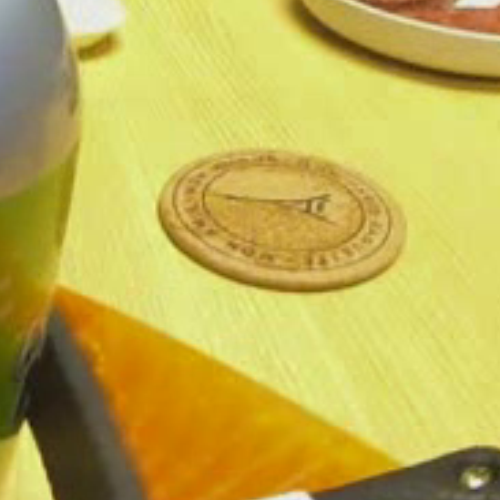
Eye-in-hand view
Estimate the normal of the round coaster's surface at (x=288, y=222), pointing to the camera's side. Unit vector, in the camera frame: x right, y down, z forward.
(0.23, -0.78, -0.59)
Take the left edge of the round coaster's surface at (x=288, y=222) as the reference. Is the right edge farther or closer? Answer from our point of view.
Farther
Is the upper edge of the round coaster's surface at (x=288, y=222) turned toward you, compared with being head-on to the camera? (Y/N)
N
